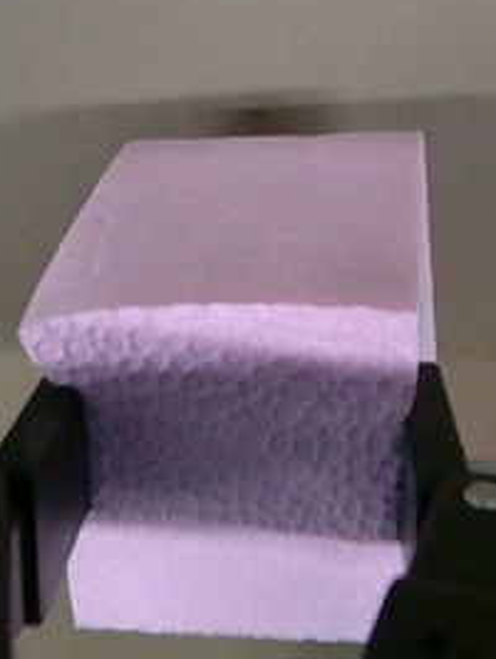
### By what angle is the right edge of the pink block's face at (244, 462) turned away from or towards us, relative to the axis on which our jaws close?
4° towards

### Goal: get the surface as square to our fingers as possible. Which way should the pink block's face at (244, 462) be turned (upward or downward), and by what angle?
turn it 10° up

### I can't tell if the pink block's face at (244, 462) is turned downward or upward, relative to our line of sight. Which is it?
down

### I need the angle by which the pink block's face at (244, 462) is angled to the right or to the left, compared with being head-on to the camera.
9° left

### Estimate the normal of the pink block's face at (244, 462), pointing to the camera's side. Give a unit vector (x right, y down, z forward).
[-0.12, 0.50, -0.86]

